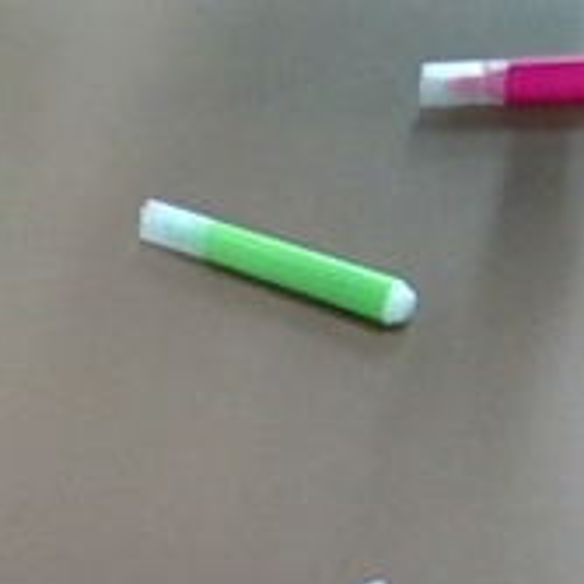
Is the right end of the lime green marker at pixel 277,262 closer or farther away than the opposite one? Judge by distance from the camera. Closer.
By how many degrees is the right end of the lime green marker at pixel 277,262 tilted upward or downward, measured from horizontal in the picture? 18 degrees down.
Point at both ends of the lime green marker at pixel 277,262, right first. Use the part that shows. 415,307 and 139,218
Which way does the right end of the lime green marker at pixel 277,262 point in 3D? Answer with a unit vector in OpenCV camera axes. x=0.78, y=0.27, z=-0.57
